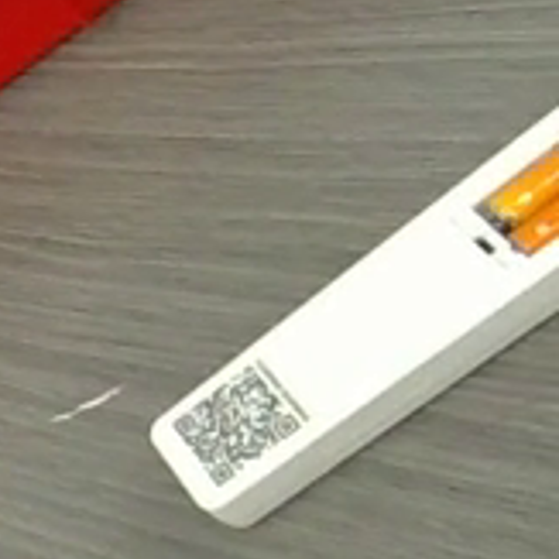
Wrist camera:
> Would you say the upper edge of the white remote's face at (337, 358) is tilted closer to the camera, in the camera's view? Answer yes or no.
no
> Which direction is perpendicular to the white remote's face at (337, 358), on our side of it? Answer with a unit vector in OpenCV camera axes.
(-0.38, -0.38, -0.84)
